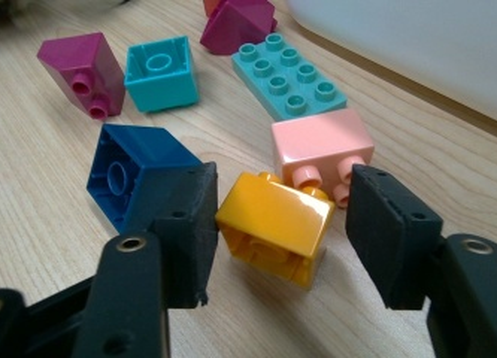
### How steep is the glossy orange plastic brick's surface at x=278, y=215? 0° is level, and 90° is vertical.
3°.

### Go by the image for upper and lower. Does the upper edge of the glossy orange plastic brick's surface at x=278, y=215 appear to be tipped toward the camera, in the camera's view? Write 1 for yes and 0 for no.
0

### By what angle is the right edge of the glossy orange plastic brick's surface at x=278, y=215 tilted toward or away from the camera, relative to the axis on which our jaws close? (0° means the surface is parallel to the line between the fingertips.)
9° toward.

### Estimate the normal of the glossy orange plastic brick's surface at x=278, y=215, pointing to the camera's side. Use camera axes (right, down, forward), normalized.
[-0.16, -0.53, -0.83]

